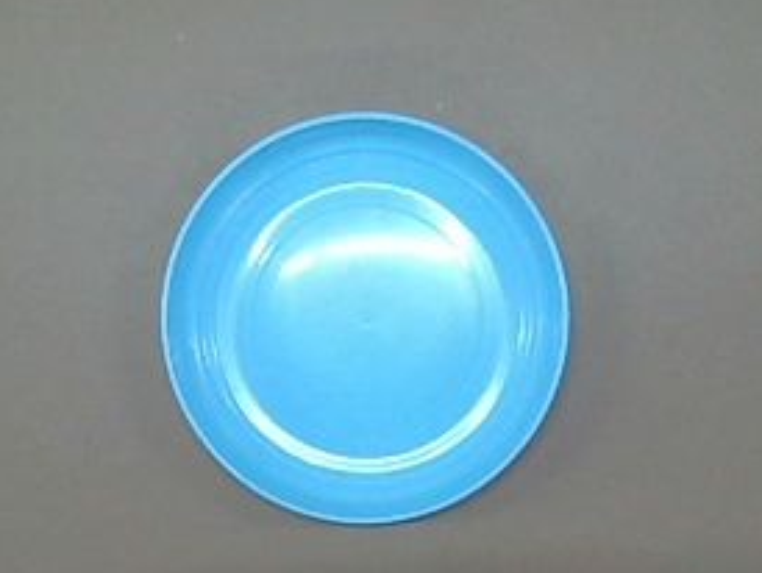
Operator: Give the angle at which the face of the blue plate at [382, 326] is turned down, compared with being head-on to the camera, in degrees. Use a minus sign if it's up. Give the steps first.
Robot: Normal (right, down, forward): [-0.01, -0.05, -1.00]
Result: -1
